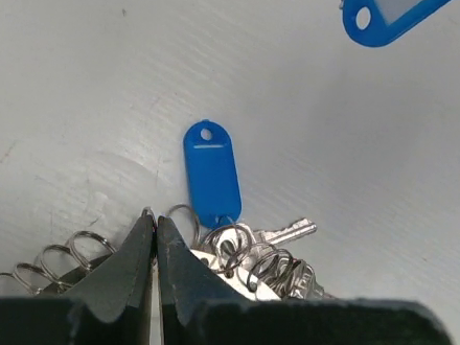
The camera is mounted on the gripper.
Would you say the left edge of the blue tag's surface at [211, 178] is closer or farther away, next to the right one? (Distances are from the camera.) closer
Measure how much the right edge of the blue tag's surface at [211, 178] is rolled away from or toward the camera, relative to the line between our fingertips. away by 17 deg
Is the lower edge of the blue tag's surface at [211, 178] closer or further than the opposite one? closer
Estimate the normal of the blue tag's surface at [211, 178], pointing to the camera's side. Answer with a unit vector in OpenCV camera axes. x=0.44, y=-0.26, z=-0.86
